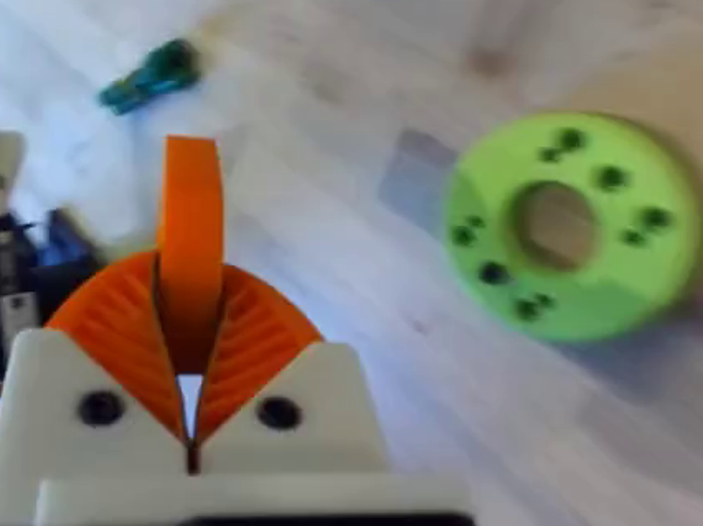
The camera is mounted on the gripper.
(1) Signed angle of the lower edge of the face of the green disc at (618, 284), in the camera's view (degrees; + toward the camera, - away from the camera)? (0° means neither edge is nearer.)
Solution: -11
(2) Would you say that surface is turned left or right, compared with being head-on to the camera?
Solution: Left
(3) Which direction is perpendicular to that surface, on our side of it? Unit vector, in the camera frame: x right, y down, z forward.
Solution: (-0.62, 0.15, -0.77)
